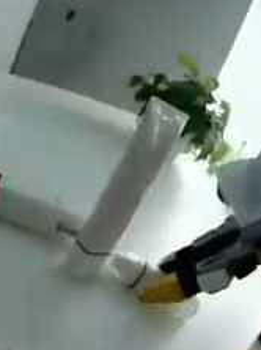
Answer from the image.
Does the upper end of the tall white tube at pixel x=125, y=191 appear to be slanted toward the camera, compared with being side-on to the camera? Yes.
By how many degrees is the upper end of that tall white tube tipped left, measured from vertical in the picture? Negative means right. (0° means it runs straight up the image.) -30
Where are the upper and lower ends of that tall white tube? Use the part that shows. x=171, y=106 and x=74, y=274
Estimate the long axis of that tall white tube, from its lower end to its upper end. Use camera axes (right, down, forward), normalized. [0.49, -0.84, -0.23]
